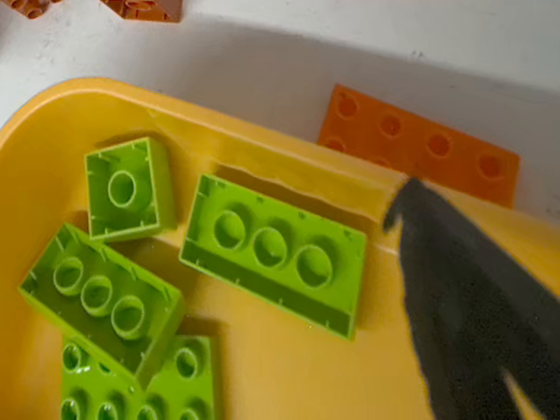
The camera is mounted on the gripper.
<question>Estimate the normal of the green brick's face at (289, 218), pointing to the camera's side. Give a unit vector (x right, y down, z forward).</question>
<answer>x=-0.21, y=-0.09, z=-0.97</answer>
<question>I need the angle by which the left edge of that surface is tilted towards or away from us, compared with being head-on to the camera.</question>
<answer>away by 11°</answer>
